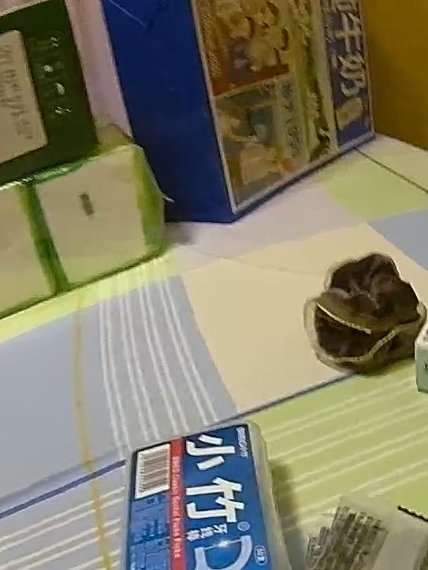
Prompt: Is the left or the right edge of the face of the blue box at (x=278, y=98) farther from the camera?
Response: Right

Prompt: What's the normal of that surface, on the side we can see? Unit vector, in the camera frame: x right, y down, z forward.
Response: (0.77, 0.10, -0.63)

